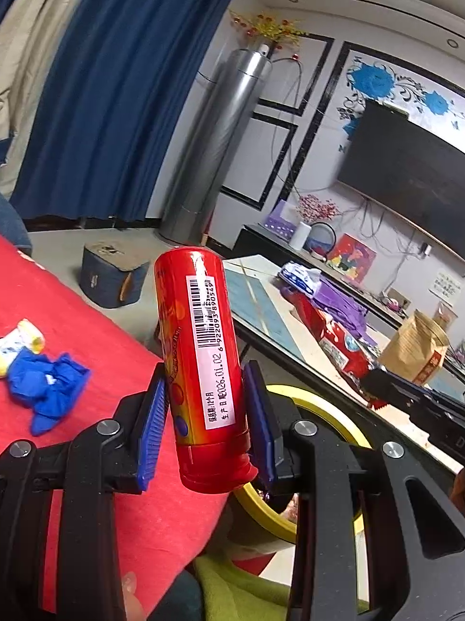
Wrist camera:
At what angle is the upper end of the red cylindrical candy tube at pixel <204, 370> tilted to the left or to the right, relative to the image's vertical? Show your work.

Ends: upper <187, 245>; lower <221, 494>
Result: To the left by 8°.

